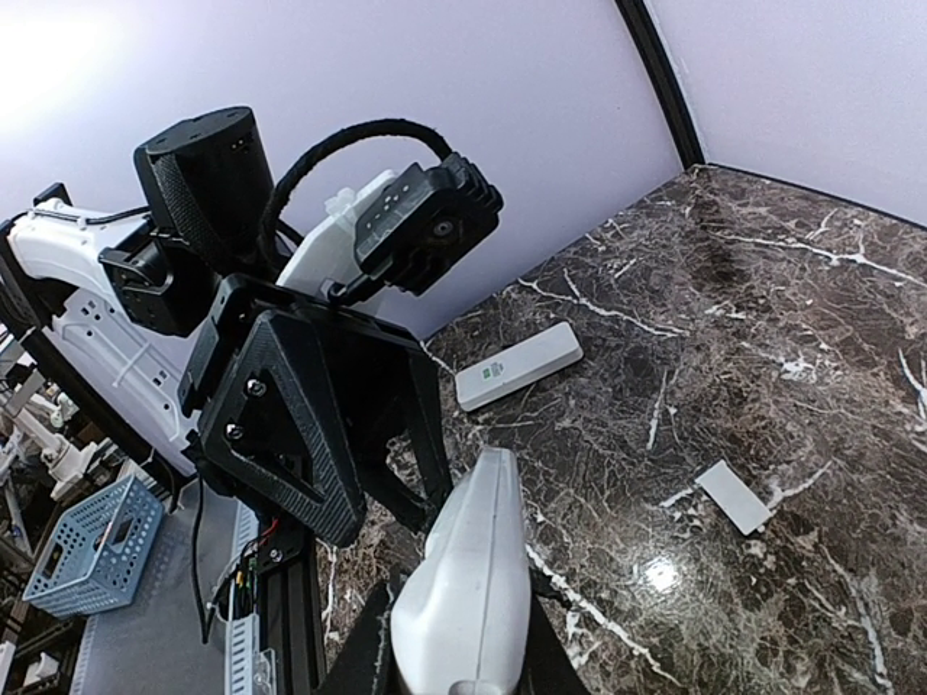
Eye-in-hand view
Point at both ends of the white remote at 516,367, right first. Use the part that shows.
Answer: 576,338 and 456,395
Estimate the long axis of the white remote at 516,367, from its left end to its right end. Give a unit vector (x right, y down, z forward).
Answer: [0.88, -0.43, -0.17]
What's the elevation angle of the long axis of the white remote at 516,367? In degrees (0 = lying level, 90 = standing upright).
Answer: 1°
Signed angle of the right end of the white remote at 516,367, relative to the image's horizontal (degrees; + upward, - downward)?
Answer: 26
